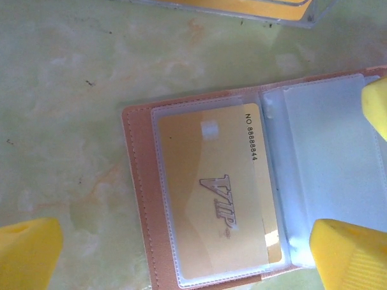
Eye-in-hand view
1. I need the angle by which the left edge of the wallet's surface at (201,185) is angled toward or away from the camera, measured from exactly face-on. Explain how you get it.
Normal (right, down, forward): [0.01, 0.04, -1.00]
Result: Toward by 2 degrees
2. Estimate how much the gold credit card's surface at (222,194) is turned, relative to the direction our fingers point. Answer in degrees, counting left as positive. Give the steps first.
Normal (right, down, forward): [0.11, -0.02, -0.99]
Fingers: [-0.02, -0.52, 0.86]
Result: -6
